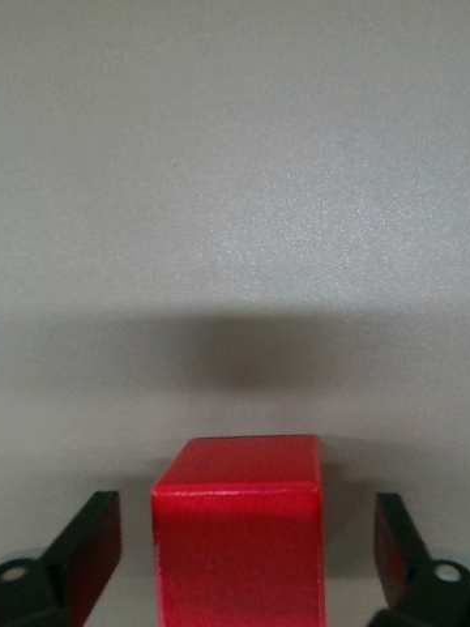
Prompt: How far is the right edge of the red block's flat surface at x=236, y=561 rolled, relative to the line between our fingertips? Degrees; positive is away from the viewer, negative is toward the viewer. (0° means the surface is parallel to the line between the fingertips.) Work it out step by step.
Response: Normal (right, down, forward): x=-0.11, y=0.05, z=-0.99
Line between the fingertips: x=1.00, y=-0.02, z=-0.09
Result: -1

